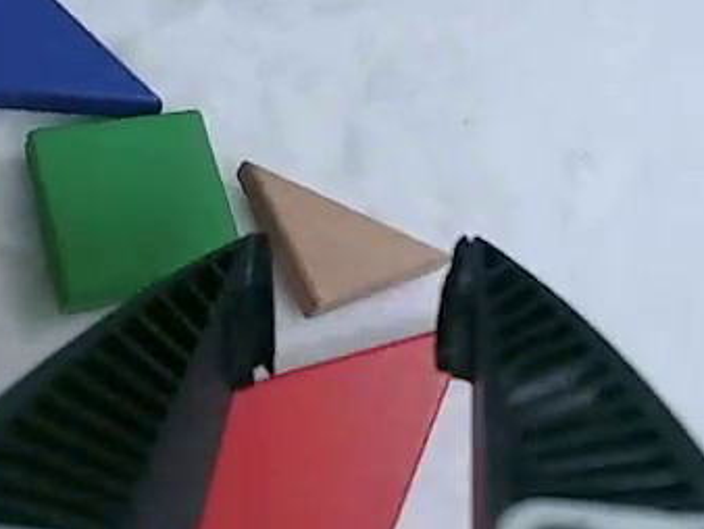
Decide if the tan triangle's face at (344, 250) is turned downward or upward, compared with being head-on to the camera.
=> up
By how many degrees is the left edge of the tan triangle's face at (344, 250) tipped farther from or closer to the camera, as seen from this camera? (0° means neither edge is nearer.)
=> 25 deg closer
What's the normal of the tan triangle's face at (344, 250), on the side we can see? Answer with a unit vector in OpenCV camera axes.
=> (0.42, -0.19, -0.89)
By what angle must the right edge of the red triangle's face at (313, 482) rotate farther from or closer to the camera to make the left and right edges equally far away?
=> turn it 17 deg closer to the camera
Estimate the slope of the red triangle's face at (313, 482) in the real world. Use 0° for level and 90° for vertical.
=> 3 deg
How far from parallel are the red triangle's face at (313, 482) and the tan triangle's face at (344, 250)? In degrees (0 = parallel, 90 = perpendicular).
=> 7 deg
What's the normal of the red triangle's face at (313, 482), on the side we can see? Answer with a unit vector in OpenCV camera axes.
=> (0.34, -0.28, -0.90)
